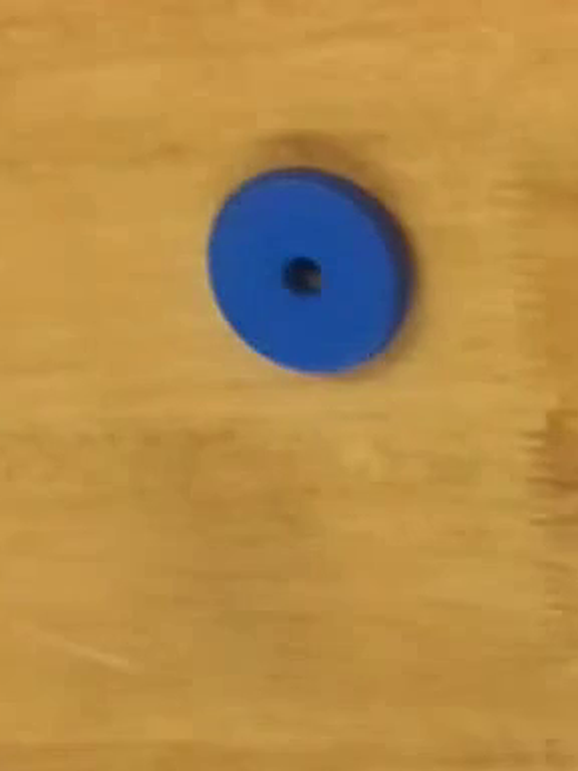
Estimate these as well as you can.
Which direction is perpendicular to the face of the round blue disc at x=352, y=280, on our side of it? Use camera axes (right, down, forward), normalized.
[-0.34, 0.23, -0.91]

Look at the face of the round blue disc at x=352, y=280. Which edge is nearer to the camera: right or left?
Right

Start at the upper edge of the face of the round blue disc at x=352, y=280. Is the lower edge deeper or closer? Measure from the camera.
Deeper

